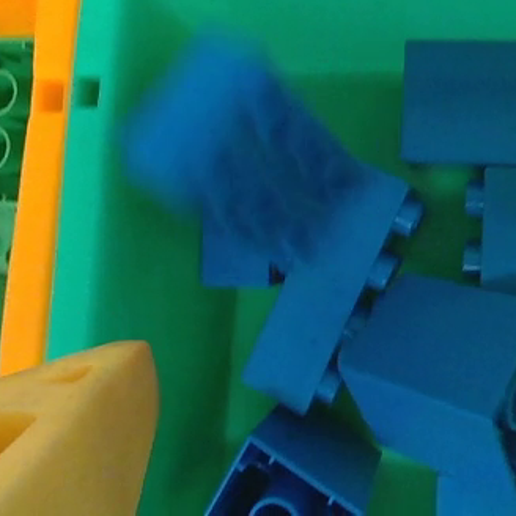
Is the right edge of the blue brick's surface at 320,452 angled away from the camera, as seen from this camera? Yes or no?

Yes.

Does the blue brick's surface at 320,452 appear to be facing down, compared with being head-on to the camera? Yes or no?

No.

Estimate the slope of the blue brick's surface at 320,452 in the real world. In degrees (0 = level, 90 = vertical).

84 degrees.

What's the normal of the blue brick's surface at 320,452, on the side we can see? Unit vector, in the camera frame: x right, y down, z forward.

(0.42, -0.85, -0.31)

